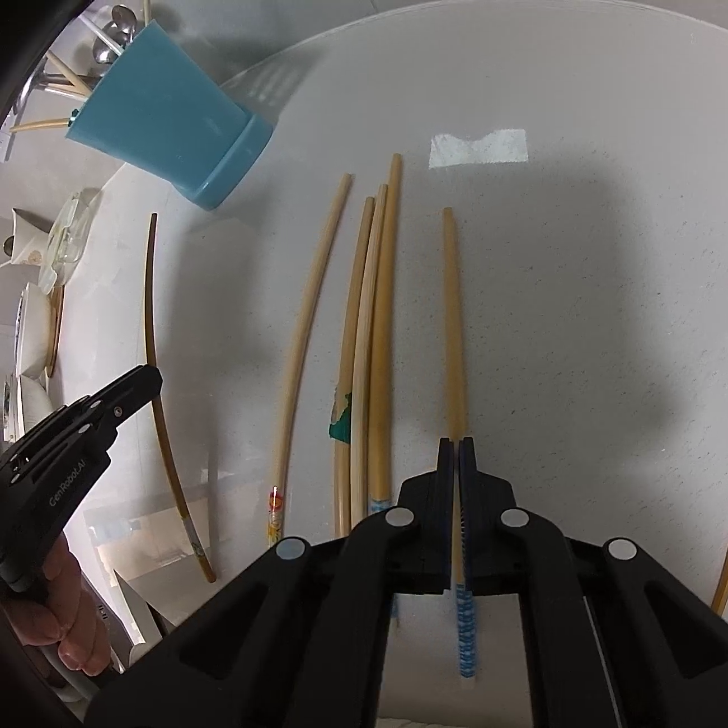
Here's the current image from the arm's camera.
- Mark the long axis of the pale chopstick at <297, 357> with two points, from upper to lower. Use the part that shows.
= <349, 174> and <277, 546>
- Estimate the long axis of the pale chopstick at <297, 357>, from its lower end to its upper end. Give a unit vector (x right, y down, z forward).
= (0.20, -0.98, -0.03)
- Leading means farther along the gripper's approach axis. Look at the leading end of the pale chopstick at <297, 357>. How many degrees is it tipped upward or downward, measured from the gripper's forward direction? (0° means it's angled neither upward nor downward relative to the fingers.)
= Upward by 74 deg
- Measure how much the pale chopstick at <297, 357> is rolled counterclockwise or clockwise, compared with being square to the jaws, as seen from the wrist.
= Clockwise by 12 deg
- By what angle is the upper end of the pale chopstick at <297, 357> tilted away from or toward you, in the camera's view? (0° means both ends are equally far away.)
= Toward me by 4 deg
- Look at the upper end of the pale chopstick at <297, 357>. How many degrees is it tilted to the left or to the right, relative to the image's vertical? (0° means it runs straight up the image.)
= To the right by 11 deg
